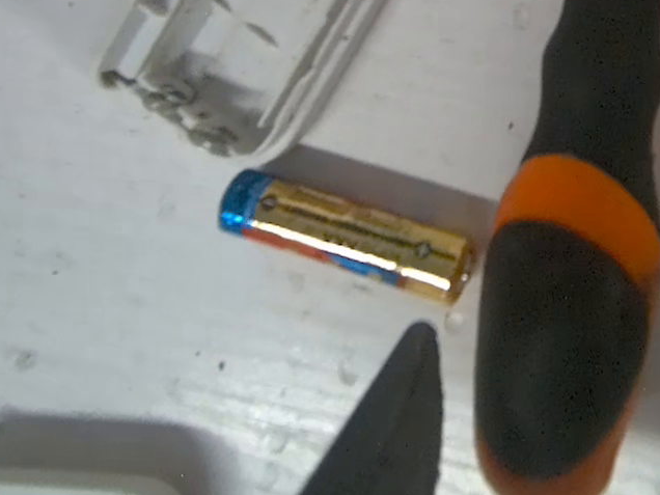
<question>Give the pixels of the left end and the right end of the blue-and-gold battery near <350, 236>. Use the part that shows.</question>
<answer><223, 194> and <468, 275></answer>
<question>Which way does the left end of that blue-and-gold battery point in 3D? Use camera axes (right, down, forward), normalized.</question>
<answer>(-0.89, -0.32, 0.33)</answer>
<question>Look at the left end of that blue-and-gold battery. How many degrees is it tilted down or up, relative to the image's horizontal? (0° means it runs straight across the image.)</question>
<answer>18 degrees up</answer>
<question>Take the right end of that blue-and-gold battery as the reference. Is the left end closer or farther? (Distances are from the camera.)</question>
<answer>farther</answer>
